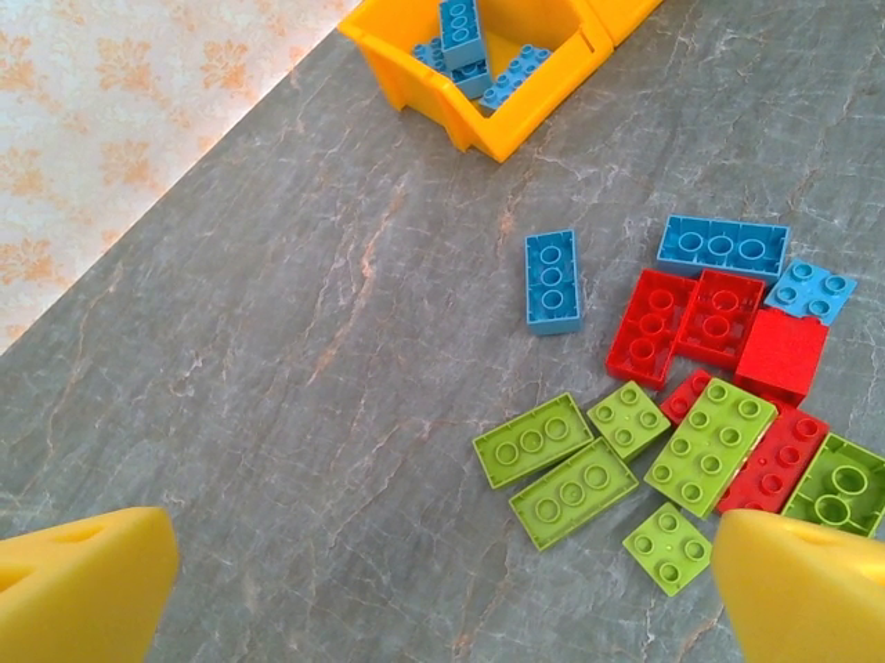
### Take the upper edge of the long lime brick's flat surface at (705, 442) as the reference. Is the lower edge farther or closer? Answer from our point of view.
Closer

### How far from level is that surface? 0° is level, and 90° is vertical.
14°

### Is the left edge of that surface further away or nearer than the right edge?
Further away

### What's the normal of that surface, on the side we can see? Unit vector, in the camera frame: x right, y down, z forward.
x=-0.56, y=-0.42, z=-0.71

